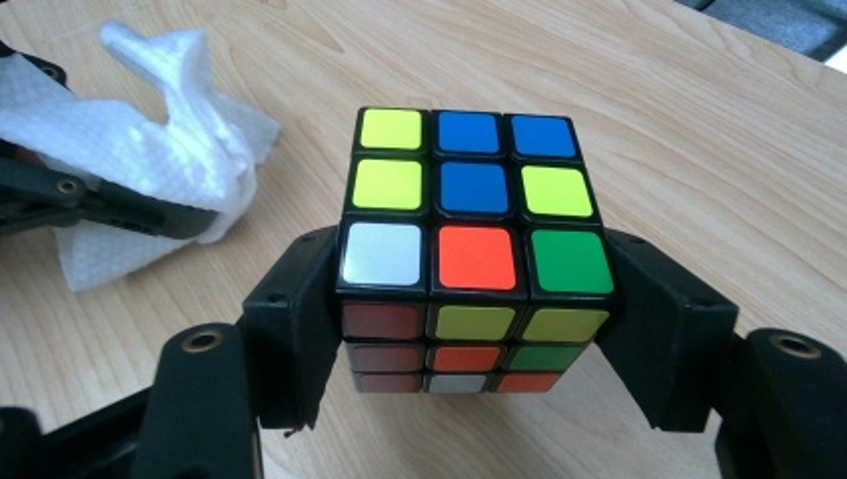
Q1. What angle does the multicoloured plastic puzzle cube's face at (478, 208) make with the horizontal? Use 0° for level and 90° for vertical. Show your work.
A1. Normal (right, down, forward): (0.07, -0.54, -0.84)
Up: (-0.04, -0.54, -0.84)
Result: 6 deg

